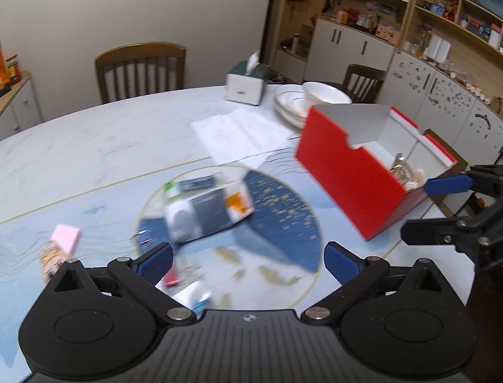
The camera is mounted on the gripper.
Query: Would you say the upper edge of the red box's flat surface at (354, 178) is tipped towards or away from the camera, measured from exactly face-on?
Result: towards the camera
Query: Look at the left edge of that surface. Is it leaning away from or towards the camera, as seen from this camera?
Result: away from the camera
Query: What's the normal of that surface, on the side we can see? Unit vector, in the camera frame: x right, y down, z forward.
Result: x=-0.88, y=0.23, z=-0.41
